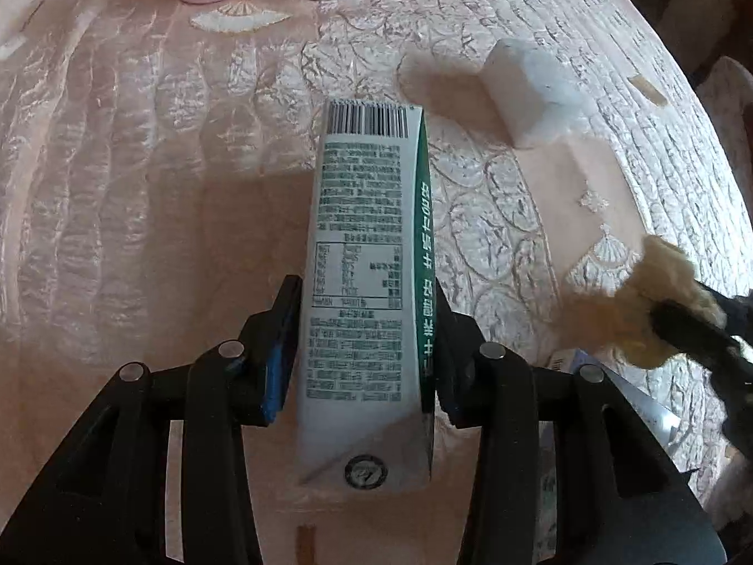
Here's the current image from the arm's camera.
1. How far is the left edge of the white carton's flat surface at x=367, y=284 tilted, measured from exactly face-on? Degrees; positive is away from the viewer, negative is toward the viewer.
-2
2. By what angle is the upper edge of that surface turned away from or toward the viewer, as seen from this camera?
Away by 11 deg.
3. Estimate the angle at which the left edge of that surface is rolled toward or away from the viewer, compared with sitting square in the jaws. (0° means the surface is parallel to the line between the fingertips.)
0 deg.
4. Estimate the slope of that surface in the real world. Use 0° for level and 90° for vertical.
6 deg.
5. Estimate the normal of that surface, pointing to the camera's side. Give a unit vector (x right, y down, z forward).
x=0.06, y=-0.19, z=-0.98
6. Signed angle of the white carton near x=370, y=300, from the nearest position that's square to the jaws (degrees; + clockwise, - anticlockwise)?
3
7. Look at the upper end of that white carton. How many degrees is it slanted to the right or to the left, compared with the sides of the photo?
Right by 2 deg.
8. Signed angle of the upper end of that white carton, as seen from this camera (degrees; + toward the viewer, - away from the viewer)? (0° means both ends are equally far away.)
-11
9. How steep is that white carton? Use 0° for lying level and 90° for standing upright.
1 deg.
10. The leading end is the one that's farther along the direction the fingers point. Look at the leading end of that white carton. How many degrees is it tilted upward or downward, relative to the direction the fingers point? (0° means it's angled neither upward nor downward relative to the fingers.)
Up by 51 deg.
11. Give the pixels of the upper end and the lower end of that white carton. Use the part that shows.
x=374, y=101 and x=362, y=495
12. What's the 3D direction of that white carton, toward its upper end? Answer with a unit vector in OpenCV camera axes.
x=0.02, y=-0.98, z=0.19
